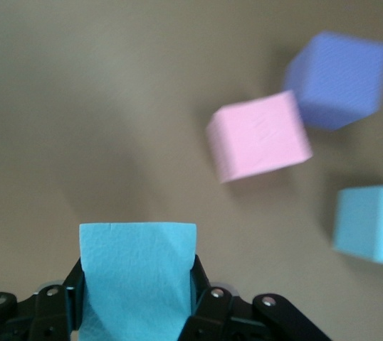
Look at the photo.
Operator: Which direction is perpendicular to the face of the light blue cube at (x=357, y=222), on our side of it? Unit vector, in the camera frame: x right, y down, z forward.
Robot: x=-0.98, y=-0.17, z=-0.05
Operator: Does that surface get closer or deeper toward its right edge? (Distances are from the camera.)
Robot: Closer
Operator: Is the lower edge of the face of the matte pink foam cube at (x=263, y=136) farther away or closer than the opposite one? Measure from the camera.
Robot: Closer
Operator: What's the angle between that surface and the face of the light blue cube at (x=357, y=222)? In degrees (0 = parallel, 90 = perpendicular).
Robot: 89°
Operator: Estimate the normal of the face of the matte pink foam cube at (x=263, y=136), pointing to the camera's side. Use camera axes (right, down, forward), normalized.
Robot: x=0.06, y=-0.11, z=-0.99
